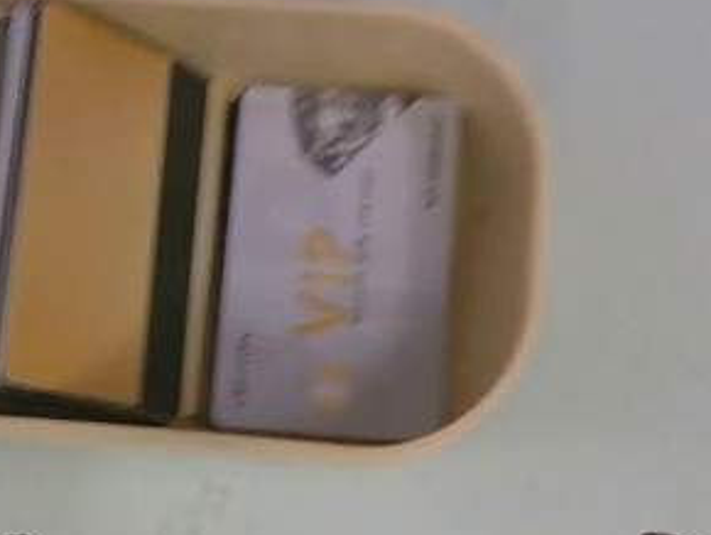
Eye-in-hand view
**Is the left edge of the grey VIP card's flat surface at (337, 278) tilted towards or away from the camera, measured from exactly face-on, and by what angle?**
3 degrees away.

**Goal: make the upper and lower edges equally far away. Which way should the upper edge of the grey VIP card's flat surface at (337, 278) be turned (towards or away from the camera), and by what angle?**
Turn it 14 degrees towards the camera.

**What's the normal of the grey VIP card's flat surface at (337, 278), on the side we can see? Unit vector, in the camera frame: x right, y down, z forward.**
x=-0.03, y=-0.25, z=-0.97

